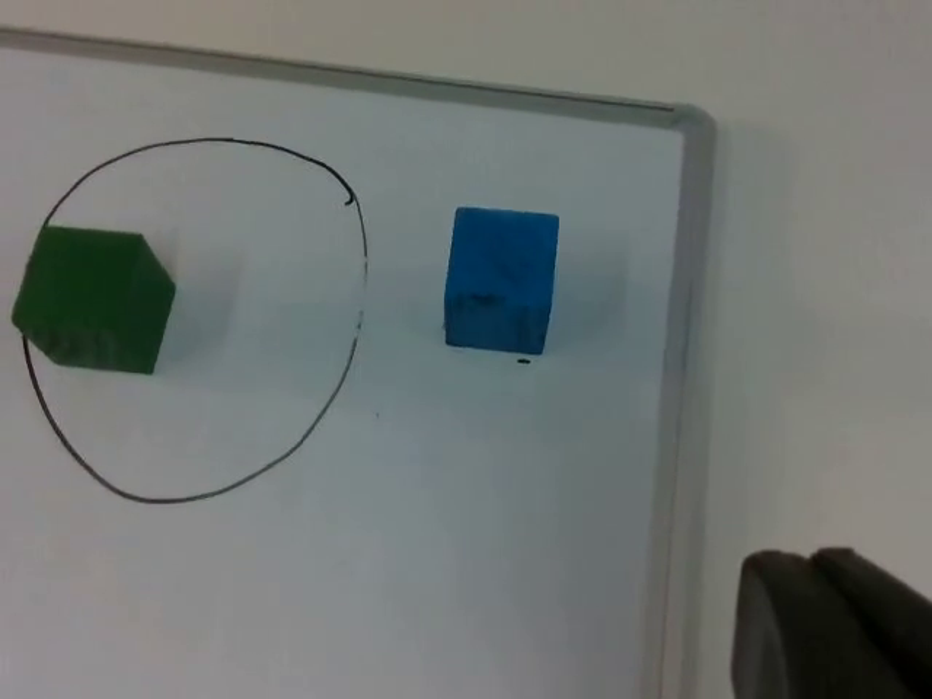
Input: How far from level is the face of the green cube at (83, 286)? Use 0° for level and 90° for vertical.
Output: 2 deg.
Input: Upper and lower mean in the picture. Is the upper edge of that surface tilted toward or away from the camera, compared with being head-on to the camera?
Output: Away from the camera.
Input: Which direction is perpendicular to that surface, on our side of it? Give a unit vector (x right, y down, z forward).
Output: [0.00, -0.40, -0.92]
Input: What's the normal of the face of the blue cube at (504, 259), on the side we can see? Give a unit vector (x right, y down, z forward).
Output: [-0.01, -0.42, -0.91]
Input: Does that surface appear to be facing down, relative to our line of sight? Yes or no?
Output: No.
